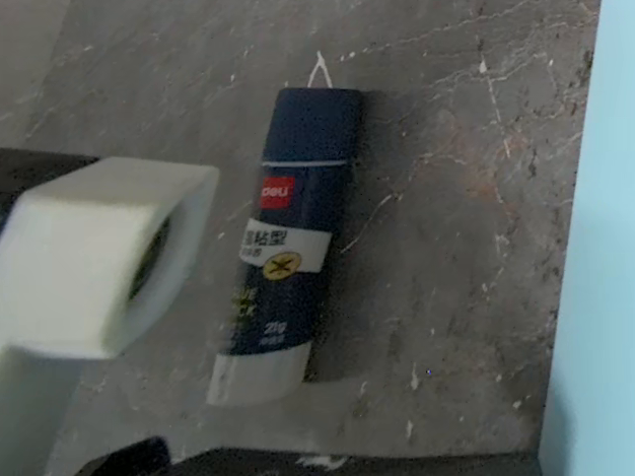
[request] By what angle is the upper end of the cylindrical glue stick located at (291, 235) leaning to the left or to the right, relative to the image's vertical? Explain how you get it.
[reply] Ends: upper (322, 88); lower (256, 402)
Result: to the right by 12°
